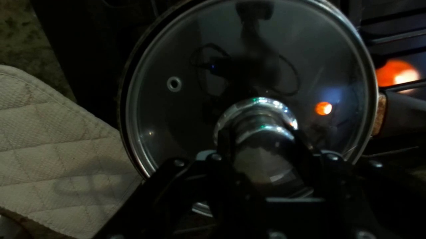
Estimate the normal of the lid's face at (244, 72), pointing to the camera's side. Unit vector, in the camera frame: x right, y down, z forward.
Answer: x=0.03, y=0.42, z=-0.91
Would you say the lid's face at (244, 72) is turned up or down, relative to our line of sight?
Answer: Down.
